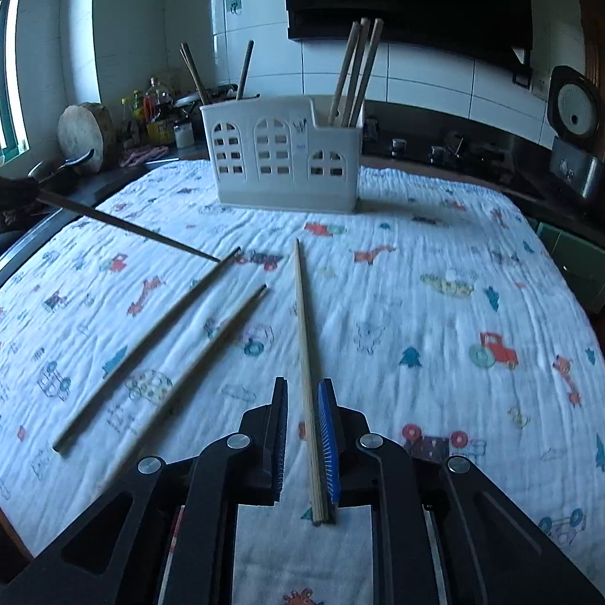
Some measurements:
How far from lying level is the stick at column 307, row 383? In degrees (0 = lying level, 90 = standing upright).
2°
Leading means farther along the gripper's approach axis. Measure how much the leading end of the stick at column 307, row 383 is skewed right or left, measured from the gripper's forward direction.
left by 4°
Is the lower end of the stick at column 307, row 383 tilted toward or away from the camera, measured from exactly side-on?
toward the camera
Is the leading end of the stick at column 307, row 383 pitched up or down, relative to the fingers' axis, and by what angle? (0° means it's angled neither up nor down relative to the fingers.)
up by 32°
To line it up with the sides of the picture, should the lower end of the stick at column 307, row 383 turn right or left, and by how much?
turn it left by 5°
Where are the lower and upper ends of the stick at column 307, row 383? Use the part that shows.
column 319, row 524 and column 294, row 239
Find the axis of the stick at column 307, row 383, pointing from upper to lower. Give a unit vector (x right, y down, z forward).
x=0.07, y=0.70, z=-0.71
